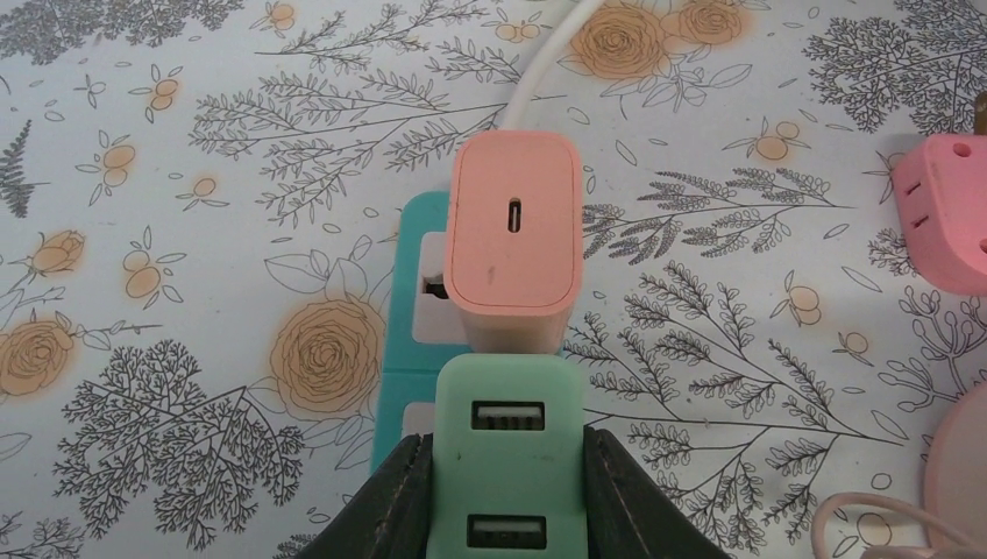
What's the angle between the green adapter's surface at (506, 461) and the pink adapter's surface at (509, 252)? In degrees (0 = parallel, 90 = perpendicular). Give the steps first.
Normal (right, down, forward): x=-0.04, y=-0.35, z=-0.94
Other normal: x=-0.04, y=-0.33, z=-0.94
Result: 1°
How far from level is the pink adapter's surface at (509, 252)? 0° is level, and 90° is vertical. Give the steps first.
Normal (right, down, forward): x=-0.04, y=-0.33, z=-0.94
Up: x=-0.05, y=-0.37, z=-0.93
Result: 2°
